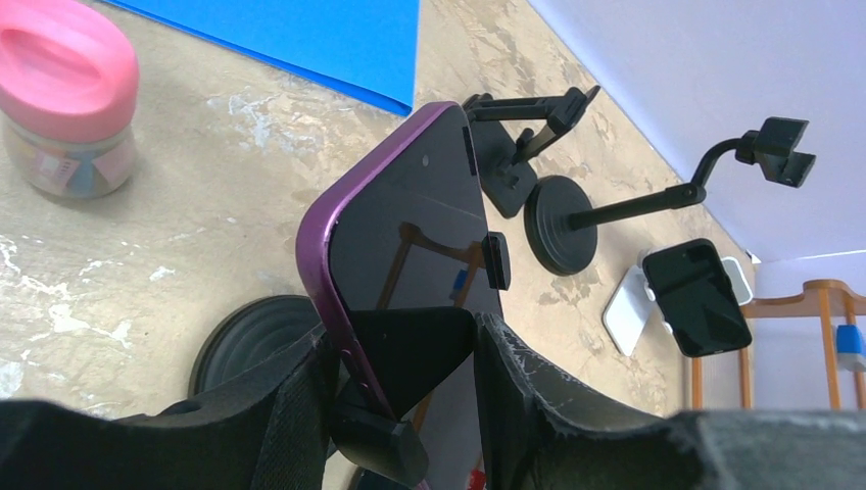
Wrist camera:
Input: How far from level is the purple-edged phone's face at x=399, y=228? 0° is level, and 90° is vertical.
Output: 25 degrees
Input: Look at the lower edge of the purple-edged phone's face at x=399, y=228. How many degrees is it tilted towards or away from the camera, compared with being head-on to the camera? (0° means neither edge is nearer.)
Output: away by 2 degrees
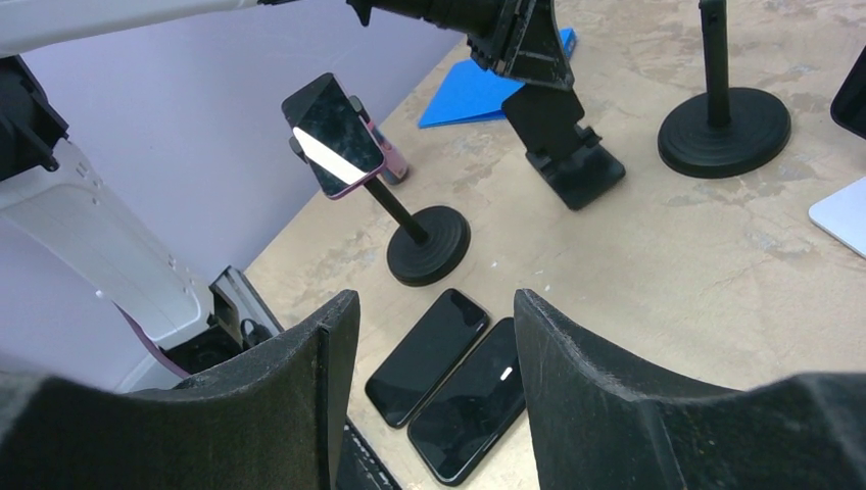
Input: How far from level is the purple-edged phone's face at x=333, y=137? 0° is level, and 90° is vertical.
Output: 24 degrees
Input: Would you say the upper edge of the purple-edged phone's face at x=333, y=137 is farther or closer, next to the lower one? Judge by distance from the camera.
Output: farther
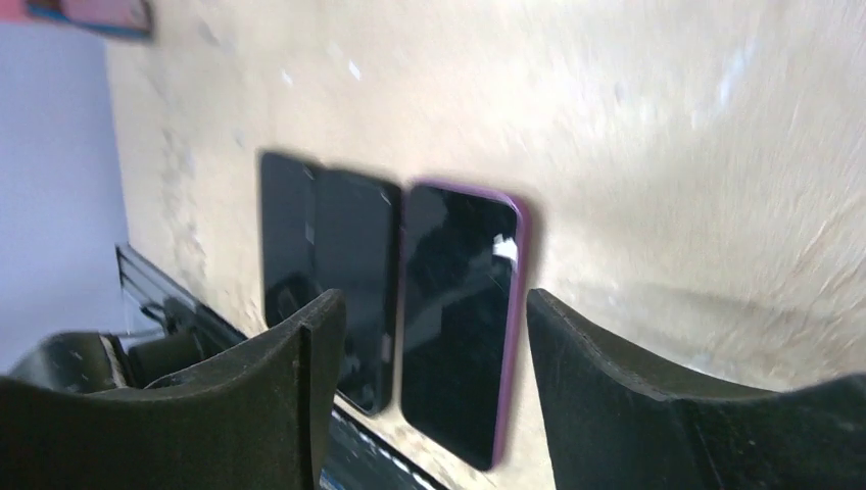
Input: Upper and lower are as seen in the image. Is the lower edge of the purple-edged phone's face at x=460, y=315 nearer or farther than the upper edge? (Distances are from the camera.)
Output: farther
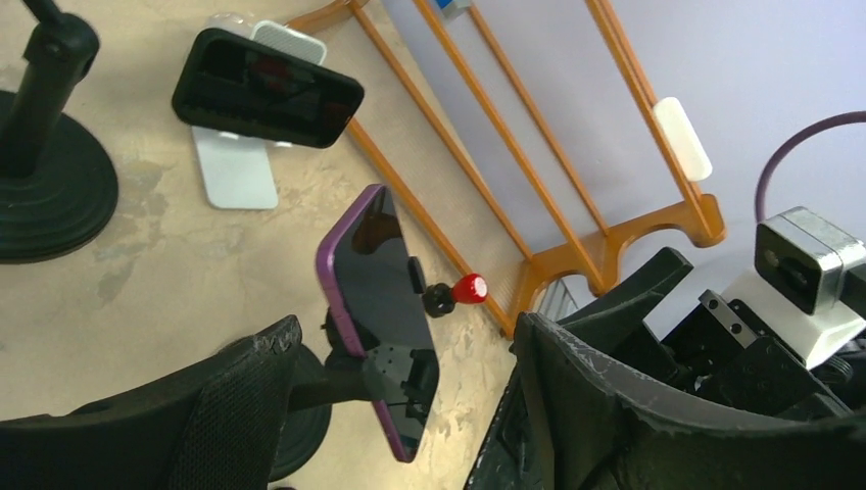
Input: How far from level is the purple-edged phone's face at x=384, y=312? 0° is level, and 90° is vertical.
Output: 24 degrees
